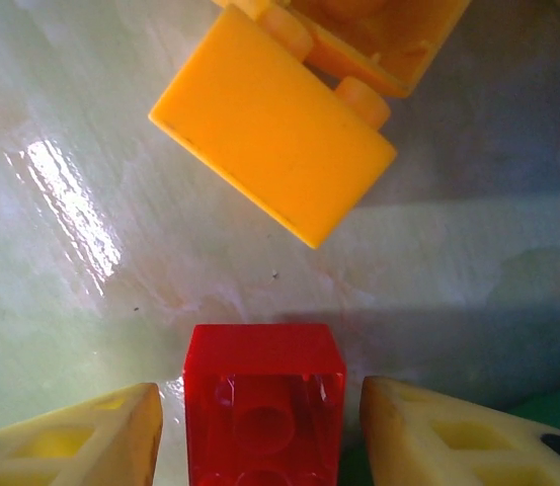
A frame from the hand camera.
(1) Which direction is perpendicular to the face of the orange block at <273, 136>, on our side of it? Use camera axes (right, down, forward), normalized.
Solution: x=0.13, y=0.21, z=-0.97
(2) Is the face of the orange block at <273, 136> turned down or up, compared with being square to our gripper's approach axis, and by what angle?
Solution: 12° up
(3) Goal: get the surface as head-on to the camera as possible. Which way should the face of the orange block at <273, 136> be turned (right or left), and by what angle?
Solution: turn it 6° left
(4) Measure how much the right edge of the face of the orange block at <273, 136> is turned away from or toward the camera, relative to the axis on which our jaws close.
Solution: 4° away
